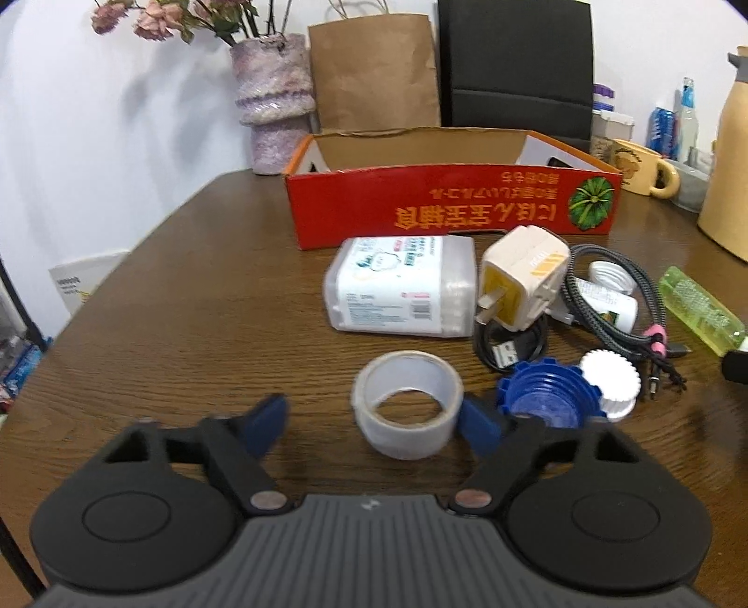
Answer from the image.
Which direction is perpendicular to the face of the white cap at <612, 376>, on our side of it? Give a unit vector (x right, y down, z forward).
[-0.03, -0.77, -0.64]
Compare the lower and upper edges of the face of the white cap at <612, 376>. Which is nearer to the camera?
the lower edge
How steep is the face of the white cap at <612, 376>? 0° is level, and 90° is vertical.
4°
